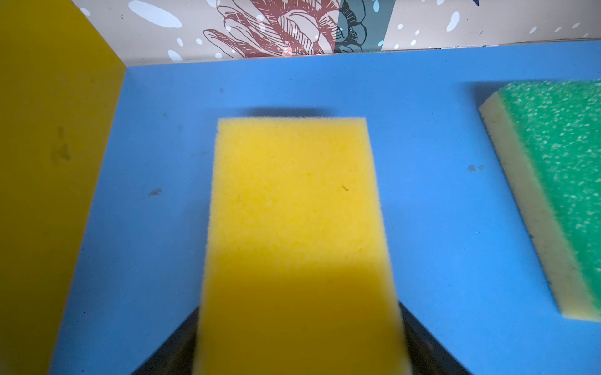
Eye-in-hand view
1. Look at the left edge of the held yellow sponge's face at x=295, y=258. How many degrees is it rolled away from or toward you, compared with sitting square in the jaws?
toward by 2 degrees
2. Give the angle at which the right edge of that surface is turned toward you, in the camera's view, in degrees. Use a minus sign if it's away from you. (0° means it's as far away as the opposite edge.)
-1
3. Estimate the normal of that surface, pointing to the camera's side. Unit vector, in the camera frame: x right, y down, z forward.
[0.04, -0.35, -0.94]
